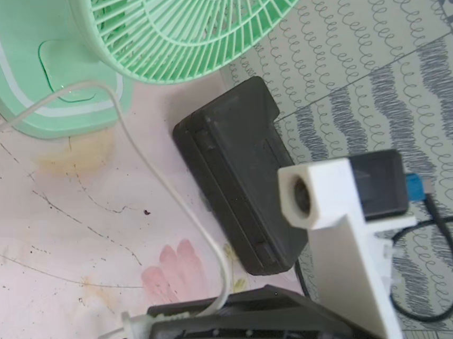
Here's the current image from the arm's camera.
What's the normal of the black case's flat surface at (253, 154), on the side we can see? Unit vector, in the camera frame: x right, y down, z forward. x=0.76, y=-0.32, z=-0.56
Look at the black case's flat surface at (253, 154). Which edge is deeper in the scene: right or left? the right edge
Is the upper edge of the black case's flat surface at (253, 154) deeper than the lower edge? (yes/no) yes
